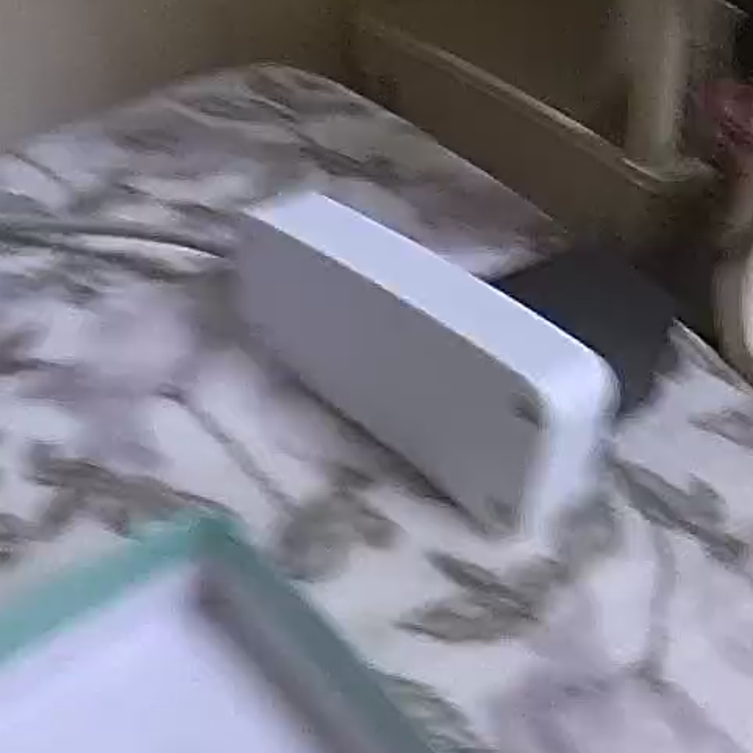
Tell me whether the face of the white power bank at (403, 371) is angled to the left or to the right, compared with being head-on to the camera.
left
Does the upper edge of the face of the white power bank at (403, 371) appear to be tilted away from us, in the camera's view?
no
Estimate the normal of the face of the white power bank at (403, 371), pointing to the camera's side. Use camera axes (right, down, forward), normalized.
(-0.69, 0.32, -0.65)
